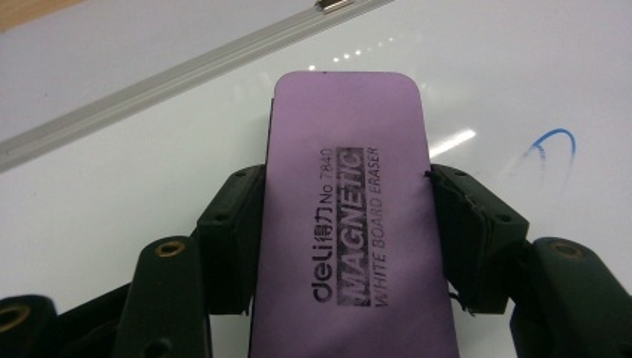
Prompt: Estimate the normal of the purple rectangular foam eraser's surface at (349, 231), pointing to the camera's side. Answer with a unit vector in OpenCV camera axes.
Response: (0.02, -0.42, -0.91)

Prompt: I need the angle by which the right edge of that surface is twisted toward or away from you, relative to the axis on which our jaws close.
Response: 1° away from me

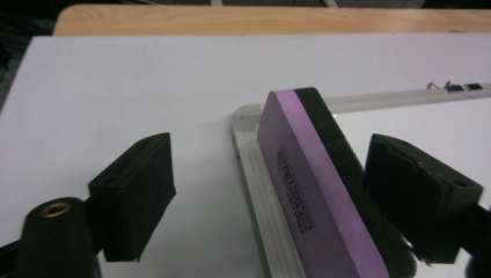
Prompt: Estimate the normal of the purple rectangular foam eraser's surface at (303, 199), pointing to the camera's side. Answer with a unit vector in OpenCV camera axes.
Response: (-0.95, 0.12, -0.30)

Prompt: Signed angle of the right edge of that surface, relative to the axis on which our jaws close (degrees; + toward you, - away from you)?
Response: 71

